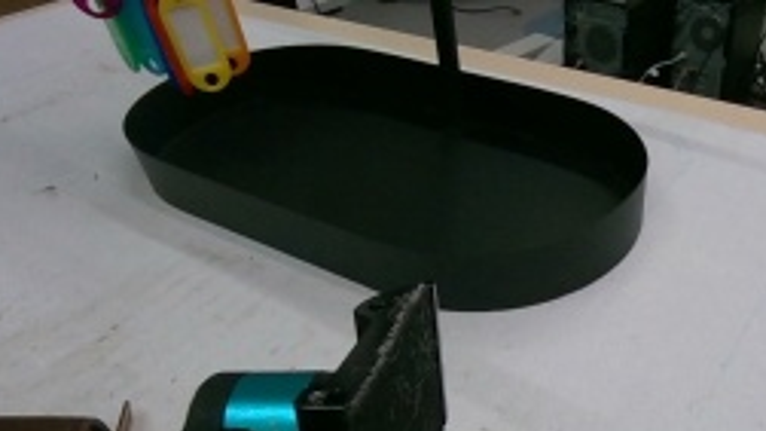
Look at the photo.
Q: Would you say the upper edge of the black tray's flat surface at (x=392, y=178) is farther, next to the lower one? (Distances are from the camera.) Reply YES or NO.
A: YES
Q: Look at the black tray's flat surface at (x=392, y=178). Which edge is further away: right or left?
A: Left.
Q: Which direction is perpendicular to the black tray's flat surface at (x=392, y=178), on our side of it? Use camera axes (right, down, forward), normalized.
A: [-0.19, -0.83, -0.53]
